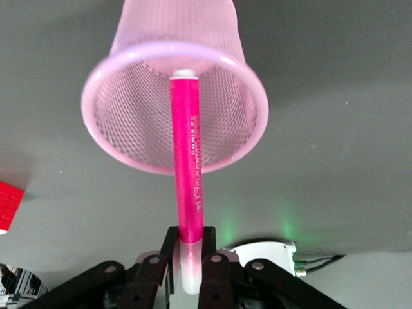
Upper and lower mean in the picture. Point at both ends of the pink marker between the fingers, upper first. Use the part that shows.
(184, 69) and (194, 293)
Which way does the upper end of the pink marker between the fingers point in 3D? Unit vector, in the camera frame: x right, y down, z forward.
(-0.02, -0.97, -0.25)
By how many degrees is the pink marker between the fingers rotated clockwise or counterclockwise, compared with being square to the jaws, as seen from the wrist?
0 degrees
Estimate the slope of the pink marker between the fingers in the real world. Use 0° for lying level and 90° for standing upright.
39 degrees
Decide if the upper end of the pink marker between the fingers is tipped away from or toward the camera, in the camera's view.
toward
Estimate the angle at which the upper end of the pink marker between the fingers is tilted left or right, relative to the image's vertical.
left by 2 degrees
